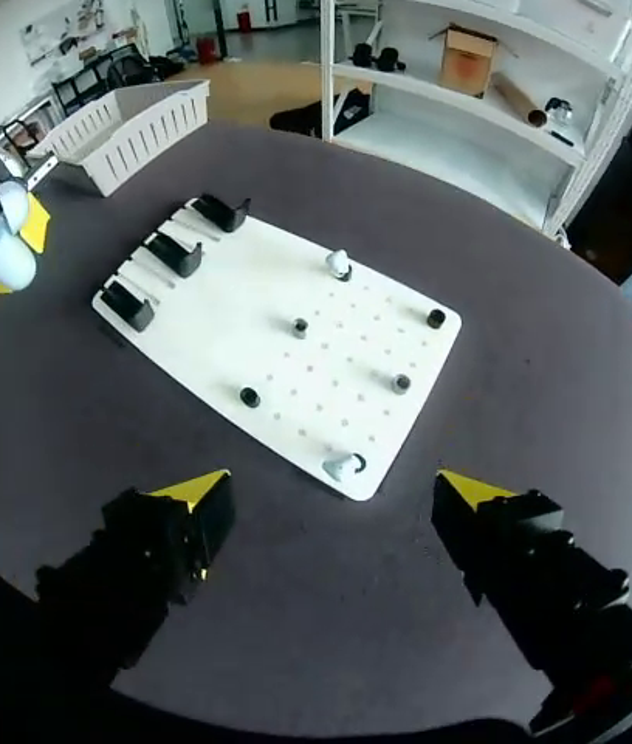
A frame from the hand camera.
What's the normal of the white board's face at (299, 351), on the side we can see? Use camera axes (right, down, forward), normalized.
(-0.04, -0.36, -0.93)
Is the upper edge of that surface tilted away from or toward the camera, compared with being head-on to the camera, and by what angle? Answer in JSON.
{"direction": "away", "degrees": 25}
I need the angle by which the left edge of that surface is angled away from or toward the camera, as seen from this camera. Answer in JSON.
{"direction": "away", "degrees": 5}
